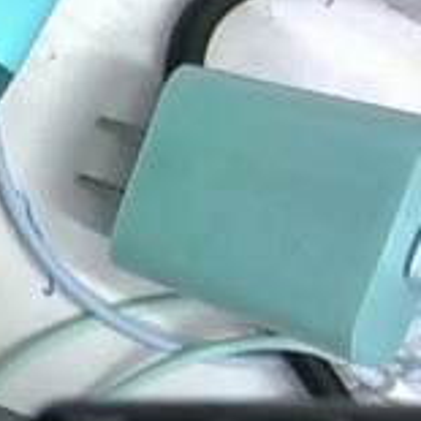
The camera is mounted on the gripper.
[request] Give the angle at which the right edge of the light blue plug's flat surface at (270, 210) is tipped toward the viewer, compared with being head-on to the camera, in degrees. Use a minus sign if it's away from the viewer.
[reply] 17
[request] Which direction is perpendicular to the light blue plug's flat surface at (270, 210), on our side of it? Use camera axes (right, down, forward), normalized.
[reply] x=-0.33, y=-0.14, z=-0.93
